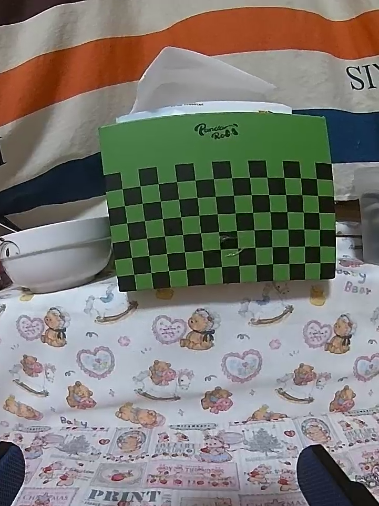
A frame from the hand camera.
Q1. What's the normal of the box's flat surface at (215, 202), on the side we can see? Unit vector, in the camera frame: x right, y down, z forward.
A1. x=0.01, y=0.13, z=-0.99

